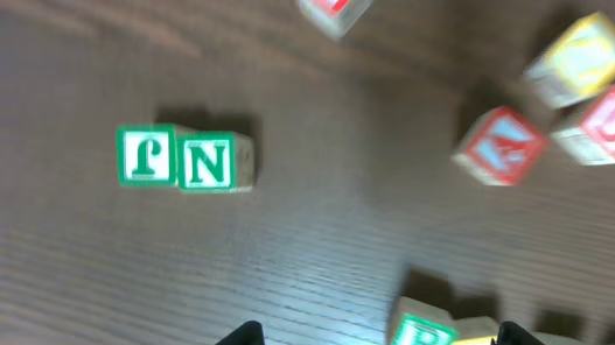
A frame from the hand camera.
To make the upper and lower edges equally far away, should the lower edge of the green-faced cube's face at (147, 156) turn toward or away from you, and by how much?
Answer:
turn it away from me by 4°
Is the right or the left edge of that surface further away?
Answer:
the left edge
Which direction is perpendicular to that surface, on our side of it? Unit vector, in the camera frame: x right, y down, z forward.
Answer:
(-0.18, -0.04, -0.98)
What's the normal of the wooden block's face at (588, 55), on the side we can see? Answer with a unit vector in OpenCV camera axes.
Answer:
(-0.20, -0.02, -0.98)
